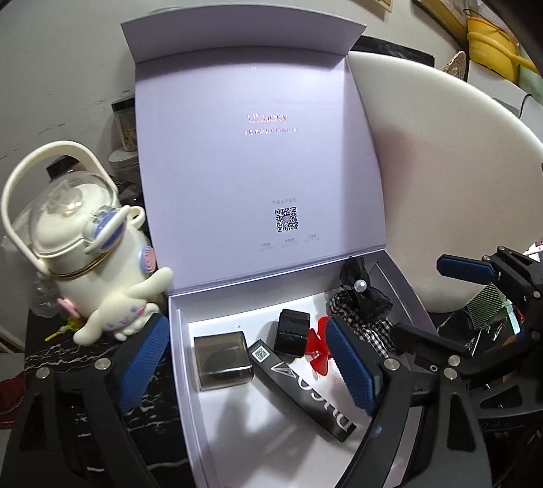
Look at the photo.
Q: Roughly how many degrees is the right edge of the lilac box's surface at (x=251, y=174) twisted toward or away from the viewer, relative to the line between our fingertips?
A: 8° away from the viewer
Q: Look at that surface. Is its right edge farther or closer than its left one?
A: farther
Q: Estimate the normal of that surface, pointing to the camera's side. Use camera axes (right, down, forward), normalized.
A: (0.26, 0.13, -0.96)
